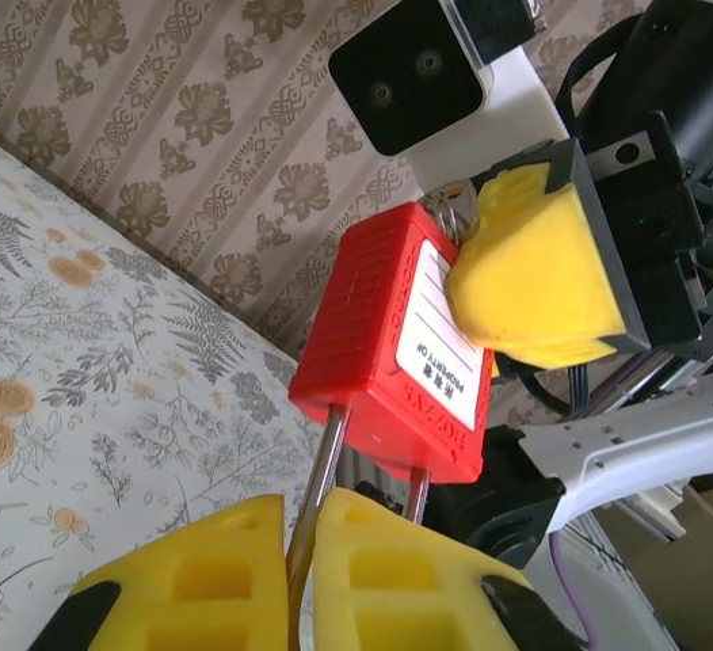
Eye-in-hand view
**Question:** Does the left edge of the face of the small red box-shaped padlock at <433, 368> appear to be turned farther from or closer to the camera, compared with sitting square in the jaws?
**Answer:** Closer

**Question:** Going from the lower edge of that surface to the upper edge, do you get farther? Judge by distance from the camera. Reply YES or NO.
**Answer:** YES

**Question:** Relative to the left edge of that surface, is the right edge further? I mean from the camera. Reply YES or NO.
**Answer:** YES

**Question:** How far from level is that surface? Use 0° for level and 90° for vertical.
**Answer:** 37 degrees

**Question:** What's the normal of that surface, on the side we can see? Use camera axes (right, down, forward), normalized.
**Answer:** (0.75, -0.20, -0.63)

